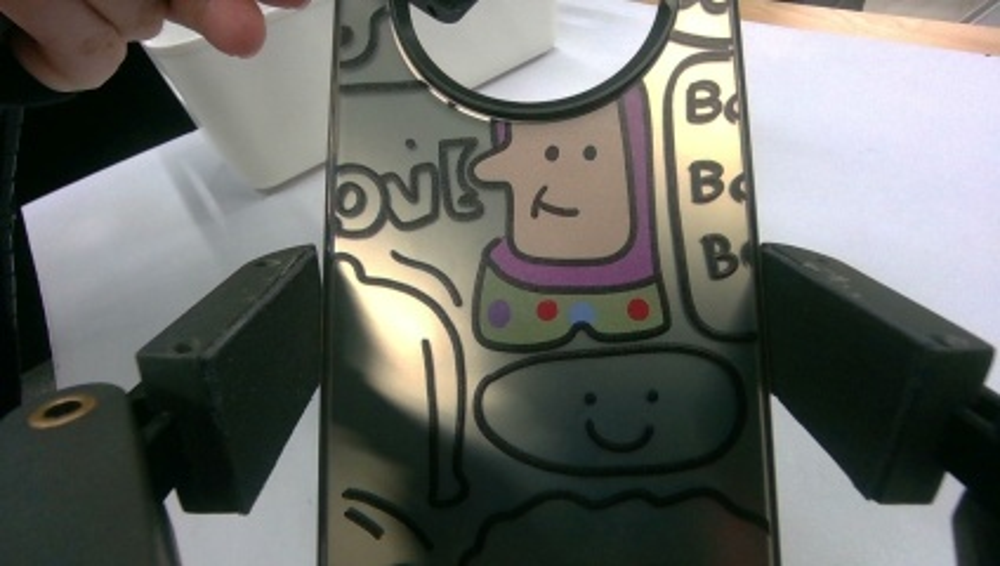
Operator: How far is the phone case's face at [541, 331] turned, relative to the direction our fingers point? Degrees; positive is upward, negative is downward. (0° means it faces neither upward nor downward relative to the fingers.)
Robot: 21
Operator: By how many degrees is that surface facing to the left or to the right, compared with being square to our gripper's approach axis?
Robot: to the left by 3°
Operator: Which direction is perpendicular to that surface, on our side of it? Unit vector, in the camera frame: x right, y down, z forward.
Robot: (-0.04, -0.06, -1.00)
